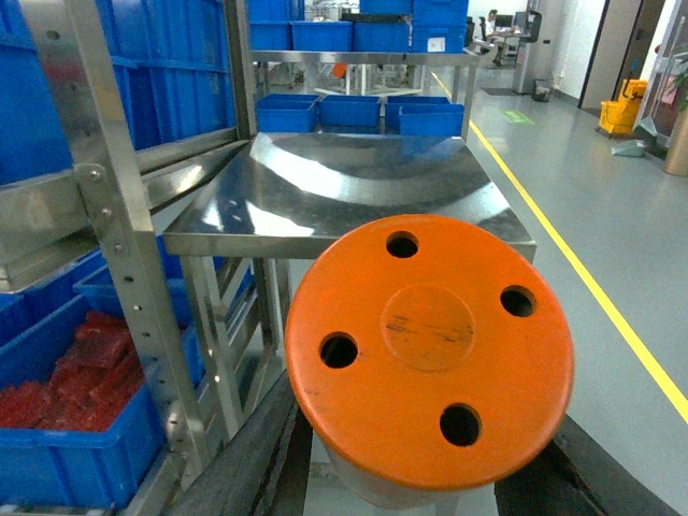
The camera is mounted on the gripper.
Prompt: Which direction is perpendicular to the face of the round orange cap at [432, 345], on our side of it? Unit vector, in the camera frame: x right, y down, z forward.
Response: x=0.00, y=-0.22, z=-0.98

